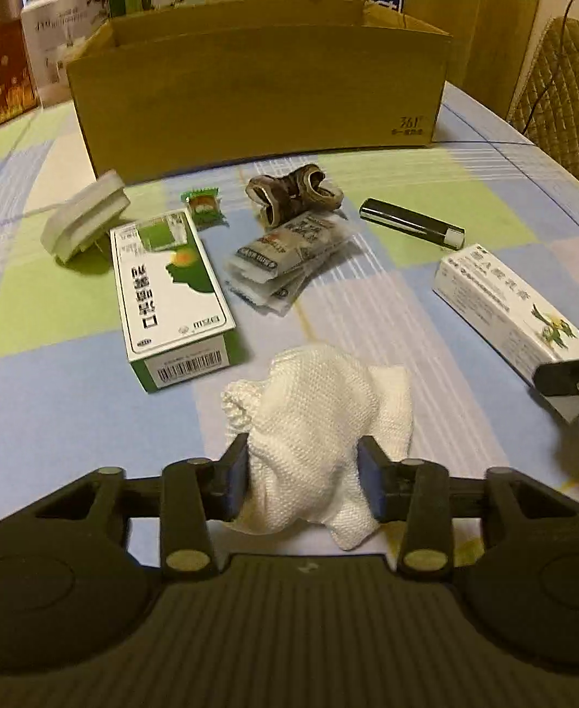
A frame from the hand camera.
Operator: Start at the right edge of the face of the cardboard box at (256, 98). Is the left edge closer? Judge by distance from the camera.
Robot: yes
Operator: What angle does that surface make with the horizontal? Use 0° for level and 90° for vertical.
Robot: 88°
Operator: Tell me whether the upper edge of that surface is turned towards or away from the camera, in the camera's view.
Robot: towards the camera
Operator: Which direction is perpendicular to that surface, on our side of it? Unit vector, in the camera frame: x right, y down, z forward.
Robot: x=0.25, y=0.83, z=-0.51
